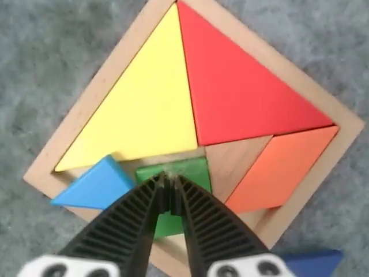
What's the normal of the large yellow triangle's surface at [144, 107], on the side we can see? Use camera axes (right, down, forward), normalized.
x=0.01, y=0.07, z=-1.00
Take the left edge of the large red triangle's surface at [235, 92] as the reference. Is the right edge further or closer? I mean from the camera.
Further.
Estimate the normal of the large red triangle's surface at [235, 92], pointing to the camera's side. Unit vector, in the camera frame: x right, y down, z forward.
x=0.08, y=0.07, z=-0.99
